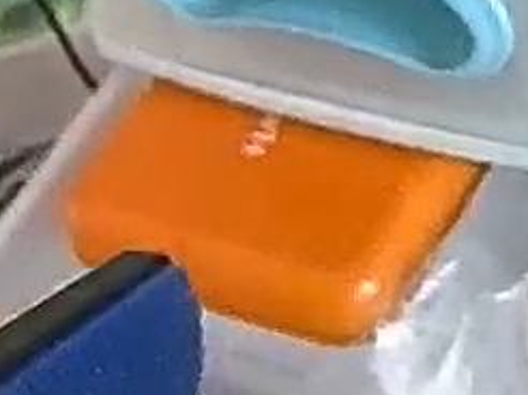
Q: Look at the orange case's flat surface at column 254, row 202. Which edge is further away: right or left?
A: The left edge.
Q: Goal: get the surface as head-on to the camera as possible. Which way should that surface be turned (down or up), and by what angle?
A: Turn it 38° down.
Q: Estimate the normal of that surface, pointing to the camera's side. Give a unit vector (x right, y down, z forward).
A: x=-0.34, y=-0.58, z=-0.74
